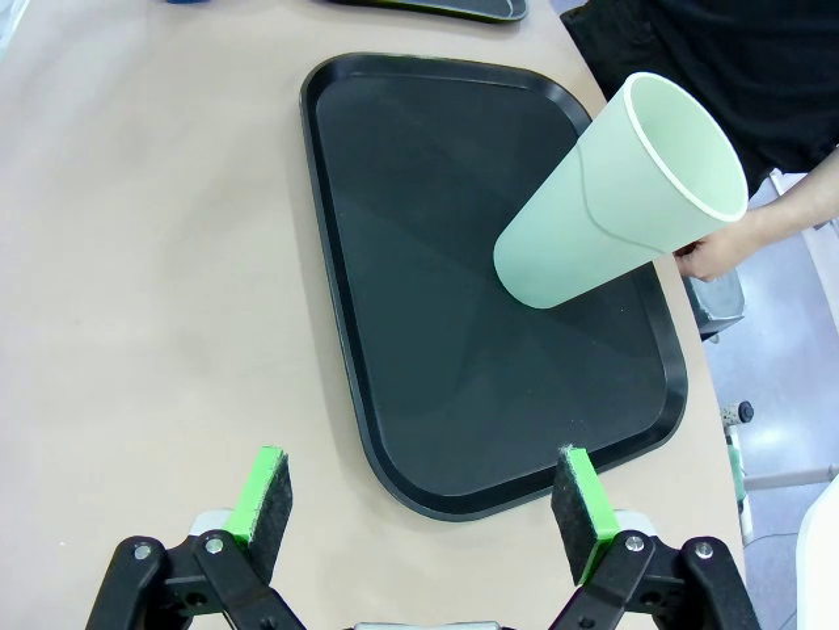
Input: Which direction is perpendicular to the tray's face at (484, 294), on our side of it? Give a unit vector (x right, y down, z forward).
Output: x=0.31, y=-0.31, z=-0.90
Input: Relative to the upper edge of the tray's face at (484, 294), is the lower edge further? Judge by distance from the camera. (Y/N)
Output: N
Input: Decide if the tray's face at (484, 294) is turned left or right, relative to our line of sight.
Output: Right
